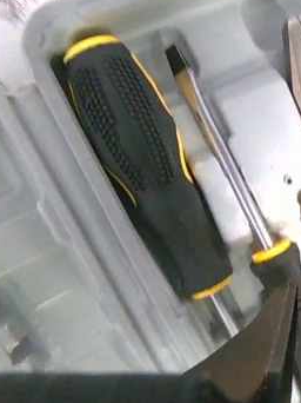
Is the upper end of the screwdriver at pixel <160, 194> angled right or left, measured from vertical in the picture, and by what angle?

26° left.

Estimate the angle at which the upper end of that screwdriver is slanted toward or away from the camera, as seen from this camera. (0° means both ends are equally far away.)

5° toward.

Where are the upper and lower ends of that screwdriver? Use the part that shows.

<86, 37> and <228, 334>

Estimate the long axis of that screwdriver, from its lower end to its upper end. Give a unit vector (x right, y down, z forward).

(-0.42, -0.91, -0.08)

